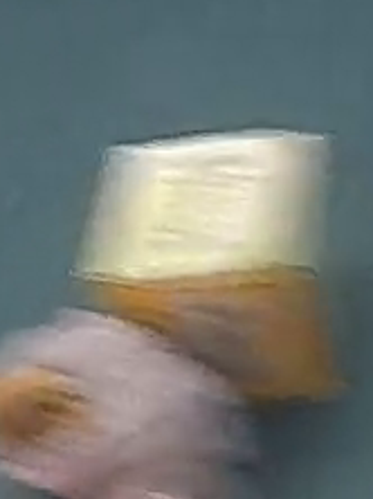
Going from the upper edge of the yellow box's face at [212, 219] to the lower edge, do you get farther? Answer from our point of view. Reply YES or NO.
NO
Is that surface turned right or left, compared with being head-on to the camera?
left
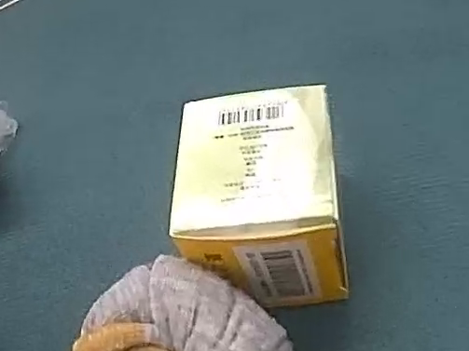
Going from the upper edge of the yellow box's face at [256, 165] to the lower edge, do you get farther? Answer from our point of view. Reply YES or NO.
NO
